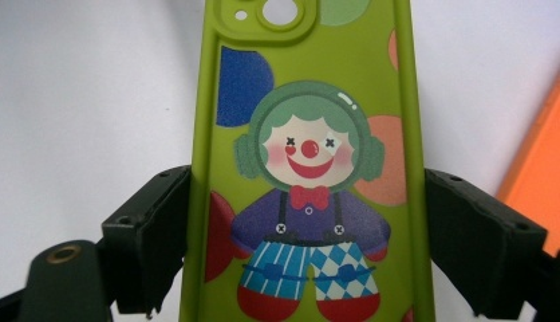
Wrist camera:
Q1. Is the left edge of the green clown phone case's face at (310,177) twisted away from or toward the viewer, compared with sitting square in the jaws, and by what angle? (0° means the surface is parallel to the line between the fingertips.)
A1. Away by 1°.

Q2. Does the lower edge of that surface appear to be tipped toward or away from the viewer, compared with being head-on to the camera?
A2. Toward.

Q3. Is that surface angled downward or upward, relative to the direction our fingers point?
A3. Up.

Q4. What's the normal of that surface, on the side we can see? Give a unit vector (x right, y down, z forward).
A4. (0.00, -0.22, -0.98)

